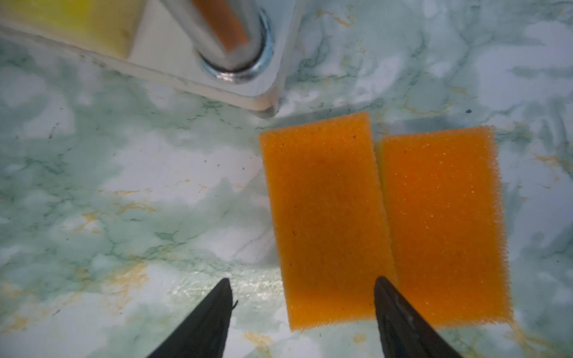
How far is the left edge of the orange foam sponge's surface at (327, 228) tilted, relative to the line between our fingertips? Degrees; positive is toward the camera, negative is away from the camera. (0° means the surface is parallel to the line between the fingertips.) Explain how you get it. Normal (right, down, forward): (-0.12, 0.01, -0.99)
Line between the fingertips: (1.00, 0.00, -0.07)
Result: -3
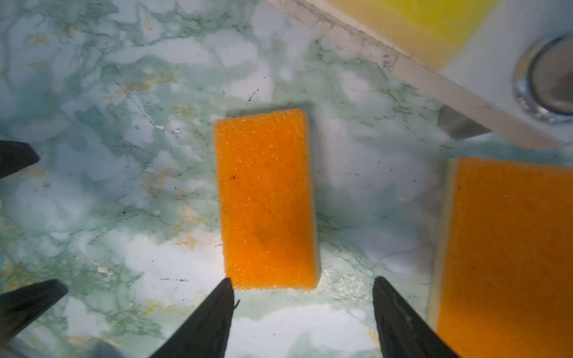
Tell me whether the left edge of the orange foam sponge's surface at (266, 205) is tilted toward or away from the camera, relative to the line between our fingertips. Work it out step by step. Normal (right, down, forward): (-0.24, 0.04, -0.97)
Line between the fingertips: (1.00, 0.00, -0.07)
Result: Away
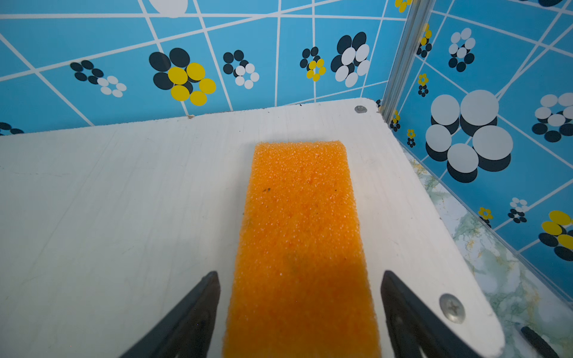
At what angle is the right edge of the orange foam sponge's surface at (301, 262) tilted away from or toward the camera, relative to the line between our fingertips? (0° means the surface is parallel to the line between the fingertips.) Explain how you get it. Normal (right, down, forward): (-0.09, -0.58, -0.81)
Line between the fingertips: (1.00, 0.00, -0.05)
Result: Toward by 3°
